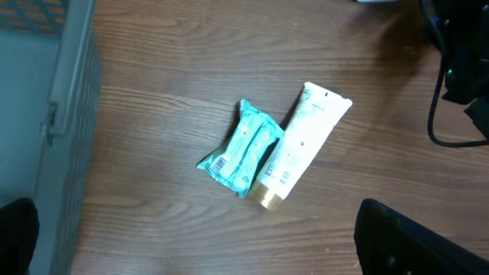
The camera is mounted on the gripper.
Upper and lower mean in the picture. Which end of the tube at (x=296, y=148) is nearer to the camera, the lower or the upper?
The lower end
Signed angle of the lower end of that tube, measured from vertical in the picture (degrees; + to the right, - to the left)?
-32
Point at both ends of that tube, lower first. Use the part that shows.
(x=261, y=204) and (x=332, y=90)
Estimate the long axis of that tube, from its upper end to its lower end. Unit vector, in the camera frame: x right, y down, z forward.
(-0.55, 0.80, -0.26)
